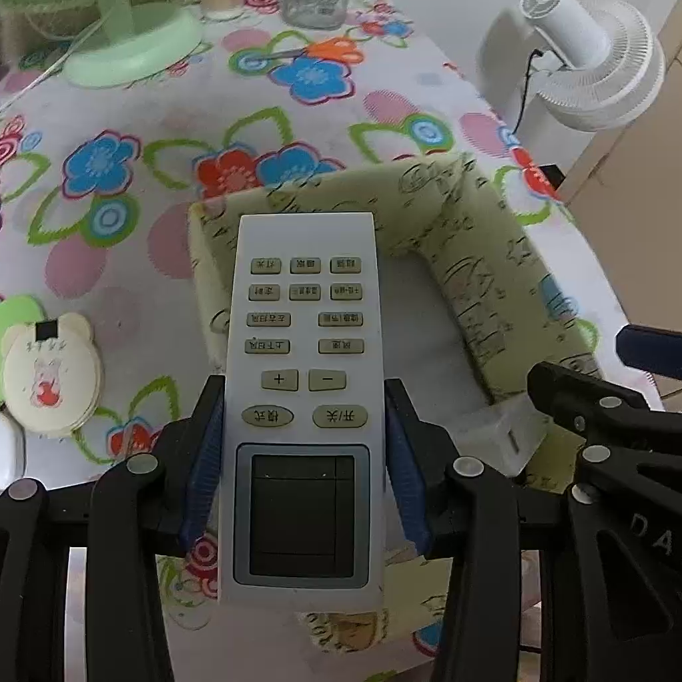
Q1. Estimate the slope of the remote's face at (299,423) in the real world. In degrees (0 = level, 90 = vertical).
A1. 6°

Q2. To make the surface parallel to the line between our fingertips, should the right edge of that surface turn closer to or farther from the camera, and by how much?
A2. Turn it farther from the camera by 4°

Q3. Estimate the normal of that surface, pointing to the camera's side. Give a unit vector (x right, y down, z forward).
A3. (0.04, -0.30, -0.95)

